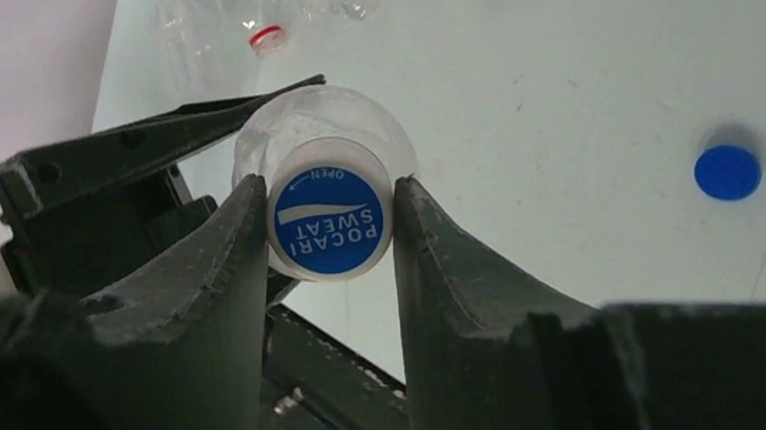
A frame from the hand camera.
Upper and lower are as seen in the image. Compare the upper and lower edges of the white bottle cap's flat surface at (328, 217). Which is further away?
lower
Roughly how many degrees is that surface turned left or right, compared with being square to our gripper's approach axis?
right by 3 deg
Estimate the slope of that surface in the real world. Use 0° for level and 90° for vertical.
42 deg
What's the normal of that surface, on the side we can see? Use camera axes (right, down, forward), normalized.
(0.10, 0.27, -0.96)
